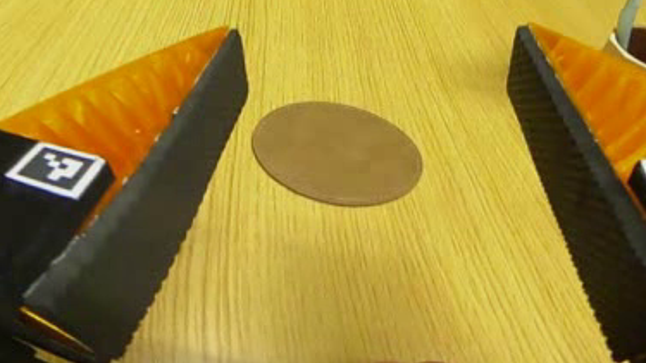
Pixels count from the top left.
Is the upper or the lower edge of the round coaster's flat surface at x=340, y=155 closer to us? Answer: Lower.
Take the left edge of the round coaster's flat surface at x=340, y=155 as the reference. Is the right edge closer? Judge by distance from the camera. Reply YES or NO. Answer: NO
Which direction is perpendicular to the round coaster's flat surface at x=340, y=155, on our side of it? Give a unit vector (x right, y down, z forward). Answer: [0.26, -0.57, -0.78]
